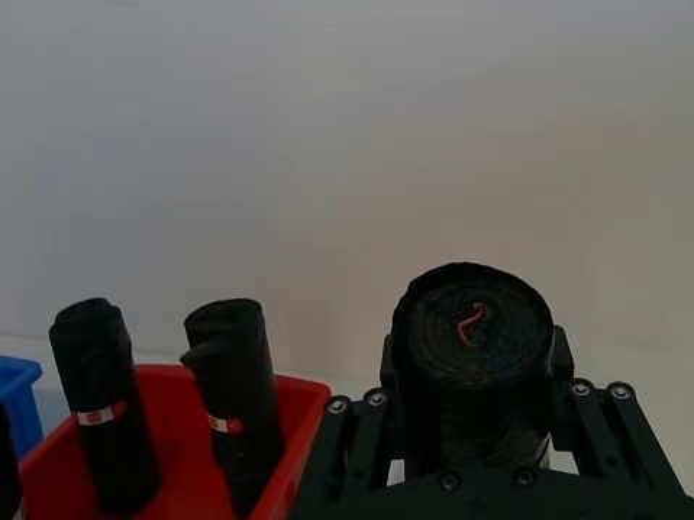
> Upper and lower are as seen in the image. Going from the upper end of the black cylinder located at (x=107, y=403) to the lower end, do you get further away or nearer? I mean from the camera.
further away
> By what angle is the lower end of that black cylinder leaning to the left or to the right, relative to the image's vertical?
right by 15 degrees
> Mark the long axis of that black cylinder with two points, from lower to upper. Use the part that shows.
(x=136, y=510) and (x=79, y=302)
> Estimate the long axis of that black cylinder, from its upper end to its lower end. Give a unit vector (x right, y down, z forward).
[0.09, 0.88, 0.46]
